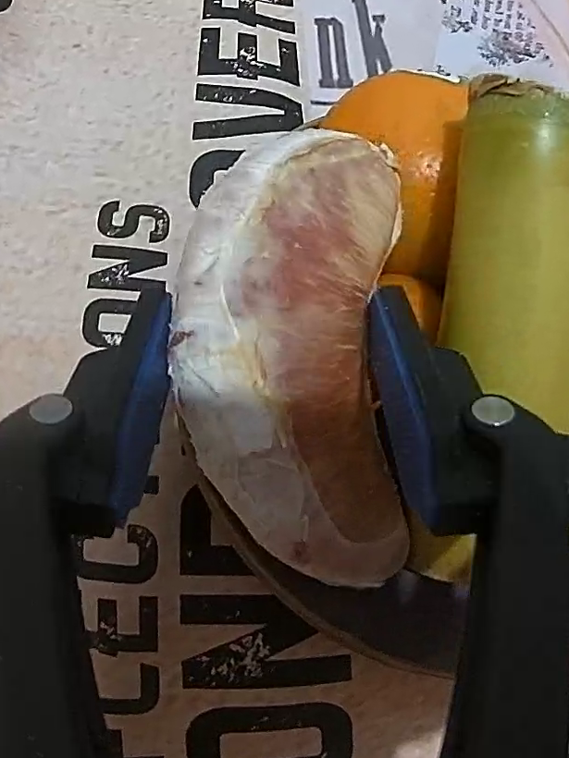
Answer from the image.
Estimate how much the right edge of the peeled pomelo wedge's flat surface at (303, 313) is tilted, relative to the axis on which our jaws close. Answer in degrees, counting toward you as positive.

-22

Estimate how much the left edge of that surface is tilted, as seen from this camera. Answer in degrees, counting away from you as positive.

-26

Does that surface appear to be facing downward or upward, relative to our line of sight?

Up

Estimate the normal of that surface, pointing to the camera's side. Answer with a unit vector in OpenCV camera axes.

[0.40, -0.08, -0.91]

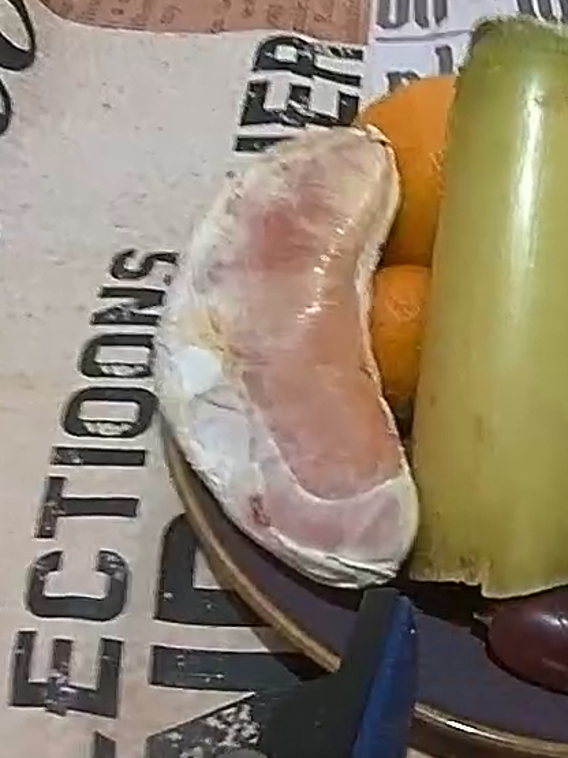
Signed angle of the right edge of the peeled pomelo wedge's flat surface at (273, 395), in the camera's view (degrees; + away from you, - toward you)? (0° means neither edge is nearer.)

-8

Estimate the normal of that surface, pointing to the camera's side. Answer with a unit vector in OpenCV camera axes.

[-0.10, -0.57, -0.82]

